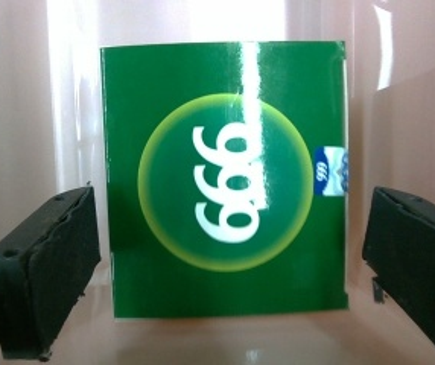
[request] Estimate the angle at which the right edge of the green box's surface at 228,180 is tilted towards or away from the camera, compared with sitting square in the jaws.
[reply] 0°
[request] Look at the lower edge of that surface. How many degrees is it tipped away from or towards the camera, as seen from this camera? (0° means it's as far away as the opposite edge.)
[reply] away from the camera by 4°
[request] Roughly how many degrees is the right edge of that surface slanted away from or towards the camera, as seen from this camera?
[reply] away from the camera by 5°
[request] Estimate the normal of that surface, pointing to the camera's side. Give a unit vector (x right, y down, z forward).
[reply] [0.05, 0.07, -1.00]
